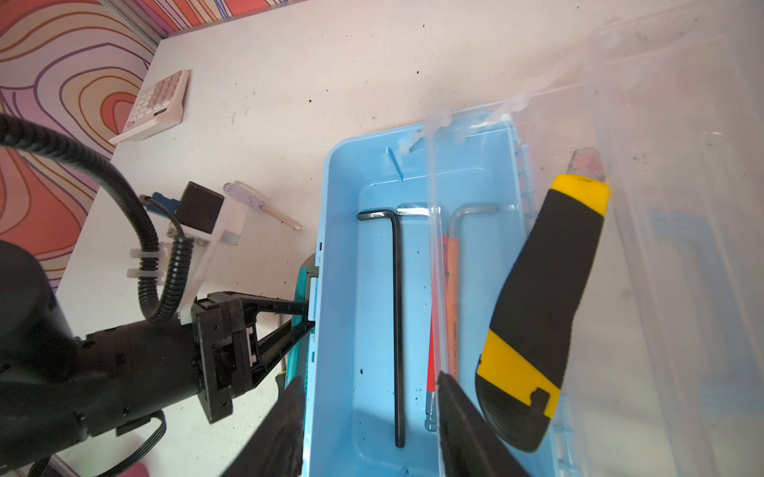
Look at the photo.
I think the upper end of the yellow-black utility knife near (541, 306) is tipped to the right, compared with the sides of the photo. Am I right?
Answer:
yes
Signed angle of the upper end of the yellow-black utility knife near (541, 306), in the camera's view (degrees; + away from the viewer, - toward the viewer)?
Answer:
12
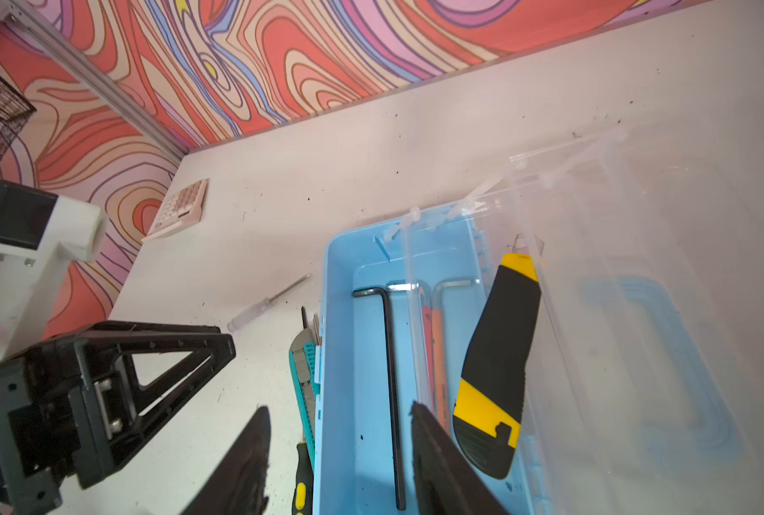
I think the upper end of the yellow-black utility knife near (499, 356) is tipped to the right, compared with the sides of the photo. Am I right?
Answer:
yes
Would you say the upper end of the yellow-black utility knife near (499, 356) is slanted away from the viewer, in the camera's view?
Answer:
yes
